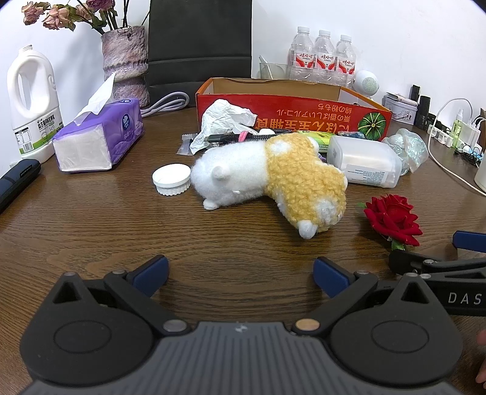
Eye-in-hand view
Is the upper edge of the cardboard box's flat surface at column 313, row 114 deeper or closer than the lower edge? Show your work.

Normal (right, down, forward): [0.03, 0.62, -0.78]
Result: closer

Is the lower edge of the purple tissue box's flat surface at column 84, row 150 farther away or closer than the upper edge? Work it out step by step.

Normal (right, down, forward): [0.05, 0.59, -0.81]
Result: farther away

